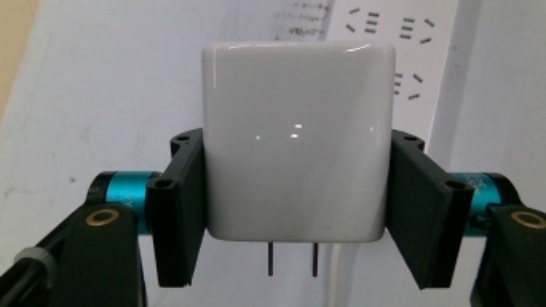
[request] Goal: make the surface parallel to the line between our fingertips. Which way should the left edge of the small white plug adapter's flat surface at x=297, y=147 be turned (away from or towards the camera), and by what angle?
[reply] turn it 2 deg towards the camera
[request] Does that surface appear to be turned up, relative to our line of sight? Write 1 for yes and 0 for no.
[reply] 0
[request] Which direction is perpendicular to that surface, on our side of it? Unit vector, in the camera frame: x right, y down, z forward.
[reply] (0.00, 0.17, -0.99)
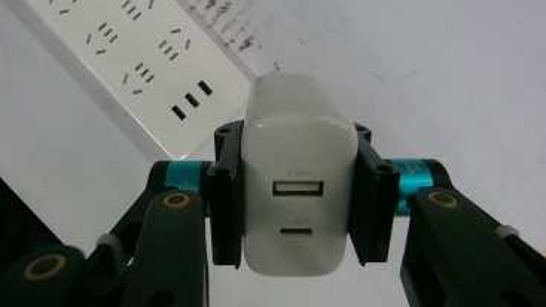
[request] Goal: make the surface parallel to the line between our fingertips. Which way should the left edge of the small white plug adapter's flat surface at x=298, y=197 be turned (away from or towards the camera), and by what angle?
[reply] 0 deg
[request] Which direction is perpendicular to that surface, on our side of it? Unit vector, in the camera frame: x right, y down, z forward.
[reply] (0.06, 0.37, -0.93)
